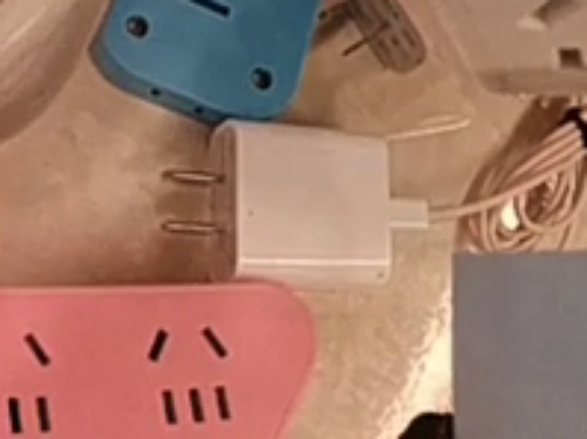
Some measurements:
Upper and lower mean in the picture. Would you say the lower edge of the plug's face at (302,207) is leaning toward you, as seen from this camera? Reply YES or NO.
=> YES
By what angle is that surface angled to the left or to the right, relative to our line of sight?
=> 20° right
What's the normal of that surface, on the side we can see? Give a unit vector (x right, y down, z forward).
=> [0.34, -0.13, -0.93]
